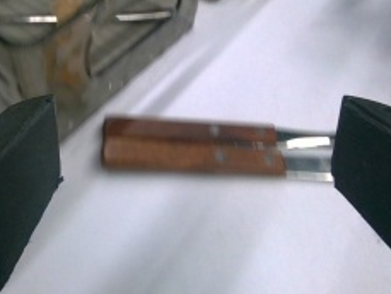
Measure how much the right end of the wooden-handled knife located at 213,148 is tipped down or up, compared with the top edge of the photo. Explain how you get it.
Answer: Ends: right 333,157; left 102,140
Result: down by 4 deg
